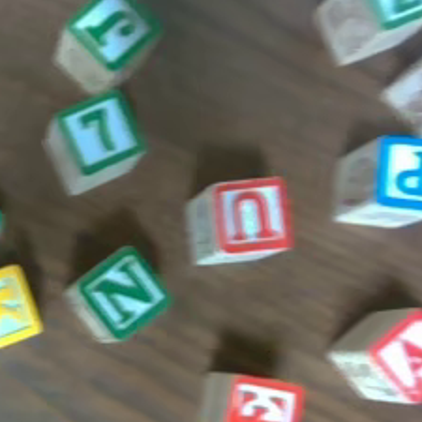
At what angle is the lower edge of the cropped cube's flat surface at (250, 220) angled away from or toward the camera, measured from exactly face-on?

12° toward

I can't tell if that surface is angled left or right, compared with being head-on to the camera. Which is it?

right

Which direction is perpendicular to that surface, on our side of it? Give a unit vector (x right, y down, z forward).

(0.34, -0.21, -0.92)

